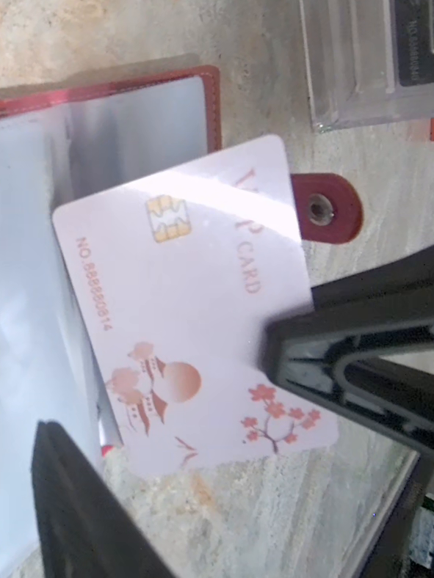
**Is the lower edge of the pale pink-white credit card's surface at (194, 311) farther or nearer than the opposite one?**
farther

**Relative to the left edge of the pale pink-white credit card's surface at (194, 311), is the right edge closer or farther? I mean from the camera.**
farther

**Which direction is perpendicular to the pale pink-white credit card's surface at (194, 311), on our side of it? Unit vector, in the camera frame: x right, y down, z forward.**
(0.45, 0.44, -0.78)

